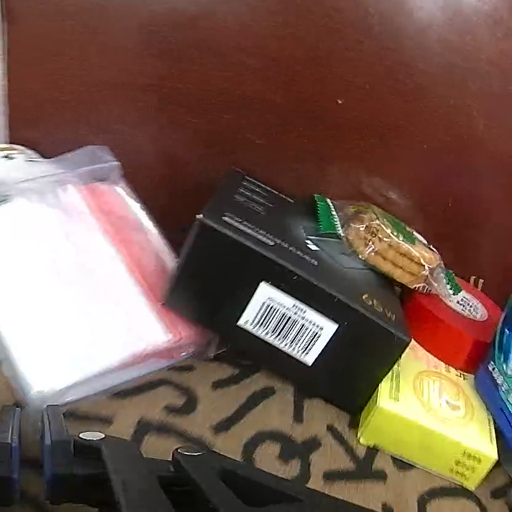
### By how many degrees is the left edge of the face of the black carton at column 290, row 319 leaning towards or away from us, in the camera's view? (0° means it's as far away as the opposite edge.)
away by 7°

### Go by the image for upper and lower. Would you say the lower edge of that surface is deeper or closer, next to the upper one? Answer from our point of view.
deeper

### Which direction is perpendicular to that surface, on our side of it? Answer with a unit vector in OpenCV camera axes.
x=-0.16, y=0.32, z=-0.93

